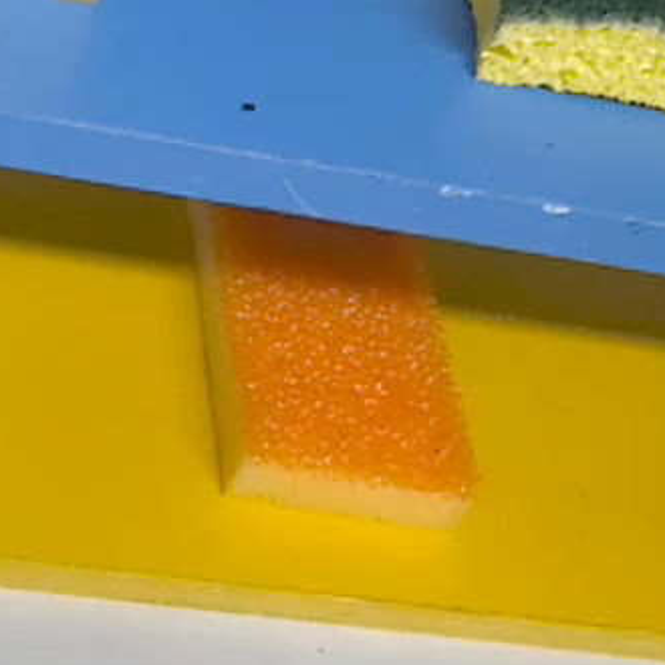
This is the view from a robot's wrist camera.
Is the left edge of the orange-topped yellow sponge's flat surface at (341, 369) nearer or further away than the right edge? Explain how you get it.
Normal (right, down, forward): [0.40, -0.64, -0.65]
Result: Nearer
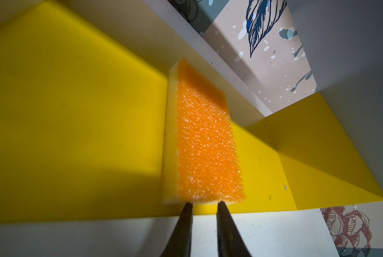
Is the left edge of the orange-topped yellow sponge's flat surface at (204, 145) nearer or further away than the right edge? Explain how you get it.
Normal (right, down, forward): [0.63, -0.39, -0.67]
Result: Nearer
